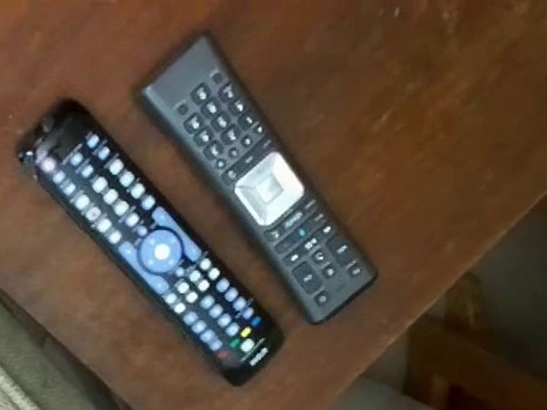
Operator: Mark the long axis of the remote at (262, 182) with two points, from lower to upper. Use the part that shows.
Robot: (350, 303) and (172, 59)
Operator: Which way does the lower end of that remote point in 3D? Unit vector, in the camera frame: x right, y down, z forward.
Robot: (0.57, 0.76, 0.31)
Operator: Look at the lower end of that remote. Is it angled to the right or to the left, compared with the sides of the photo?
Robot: to the right
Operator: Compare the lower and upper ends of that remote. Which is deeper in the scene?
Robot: the lower end
